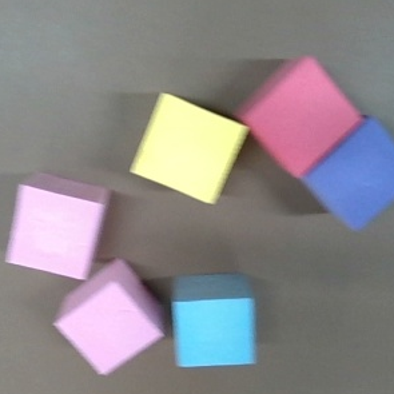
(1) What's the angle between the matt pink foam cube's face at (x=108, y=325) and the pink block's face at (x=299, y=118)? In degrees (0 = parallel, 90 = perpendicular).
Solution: 0°
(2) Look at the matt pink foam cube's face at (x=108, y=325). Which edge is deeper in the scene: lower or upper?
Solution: Lower
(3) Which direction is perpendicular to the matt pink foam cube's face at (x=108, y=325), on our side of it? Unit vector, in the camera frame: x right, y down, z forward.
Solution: (0.08, 0.21, -0.97)
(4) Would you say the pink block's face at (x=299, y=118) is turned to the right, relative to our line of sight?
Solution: Yes
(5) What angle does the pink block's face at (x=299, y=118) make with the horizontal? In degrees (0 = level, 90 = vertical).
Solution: 0°
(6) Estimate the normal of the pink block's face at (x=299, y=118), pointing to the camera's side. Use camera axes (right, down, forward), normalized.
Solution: (0.08, 0.20, -0.98)
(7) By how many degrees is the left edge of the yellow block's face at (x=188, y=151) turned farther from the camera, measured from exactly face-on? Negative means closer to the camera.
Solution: -4
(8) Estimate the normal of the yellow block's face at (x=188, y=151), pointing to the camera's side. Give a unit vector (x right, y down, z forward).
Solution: (0.09, 0.20, -0.98)
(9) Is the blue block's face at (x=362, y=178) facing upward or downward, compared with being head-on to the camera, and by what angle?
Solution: 11° down
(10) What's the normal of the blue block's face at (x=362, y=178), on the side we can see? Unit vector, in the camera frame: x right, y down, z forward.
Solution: (0.06, 0.21, -0.98)
